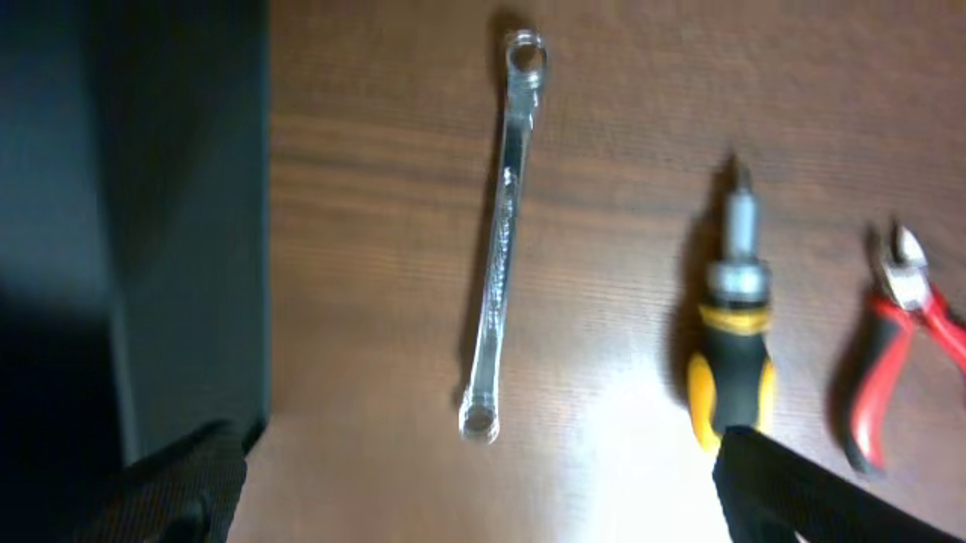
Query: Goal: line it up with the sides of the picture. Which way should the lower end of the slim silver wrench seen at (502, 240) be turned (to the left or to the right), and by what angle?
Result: turn it 7° right
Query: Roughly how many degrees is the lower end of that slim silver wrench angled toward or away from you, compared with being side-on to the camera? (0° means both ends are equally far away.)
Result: 18° away
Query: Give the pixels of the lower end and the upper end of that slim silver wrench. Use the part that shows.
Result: (475, 440) and (529, 29)
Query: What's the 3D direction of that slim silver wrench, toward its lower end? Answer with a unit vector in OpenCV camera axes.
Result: [-0.11, 0.94, 0.33]
